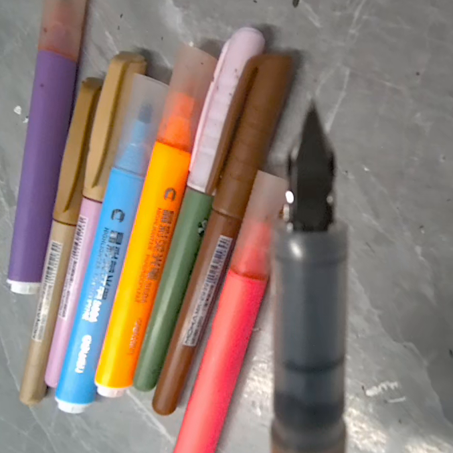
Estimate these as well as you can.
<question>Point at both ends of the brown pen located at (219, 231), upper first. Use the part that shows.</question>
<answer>(276, 50) and (163, 415)</answer>
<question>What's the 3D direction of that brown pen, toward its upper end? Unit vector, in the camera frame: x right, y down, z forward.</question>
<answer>[0.31, -0.94, -0.14]</answer>
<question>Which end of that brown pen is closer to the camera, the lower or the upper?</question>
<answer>Upper</answer>
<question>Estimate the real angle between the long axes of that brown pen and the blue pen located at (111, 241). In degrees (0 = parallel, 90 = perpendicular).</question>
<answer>4 degrees</answer>
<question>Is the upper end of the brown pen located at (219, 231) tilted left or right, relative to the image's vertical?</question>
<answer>Right</answer>
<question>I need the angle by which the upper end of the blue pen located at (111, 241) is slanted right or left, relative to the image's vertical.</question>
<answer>14 degrees right</answer>
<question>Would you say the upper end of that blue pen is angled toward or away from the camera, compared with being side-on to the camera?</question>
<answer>Toward</answer>
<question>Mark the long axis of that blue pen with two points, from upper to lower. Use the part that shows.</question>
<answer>(153, 78) and (68, 412)</answer>
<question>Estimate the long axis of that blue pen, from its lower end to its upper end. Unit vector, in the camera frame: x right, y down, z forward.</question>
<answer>[0.28, -0.96, -0.08]</answer>
